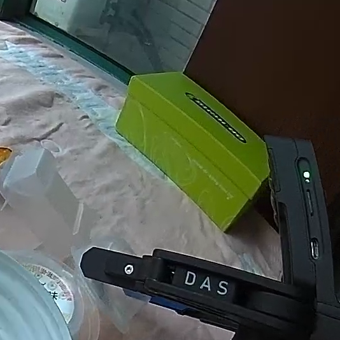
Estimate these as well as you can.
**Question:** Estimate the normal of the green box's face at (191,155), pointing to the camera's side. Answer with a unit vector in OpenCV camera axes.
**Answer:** (-0.49, 0.22, -0.84)

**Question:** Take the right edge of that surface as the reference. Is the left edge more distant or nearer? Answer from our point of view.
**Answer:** more distant

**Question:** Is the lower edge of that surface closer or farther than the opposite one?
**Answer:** farther

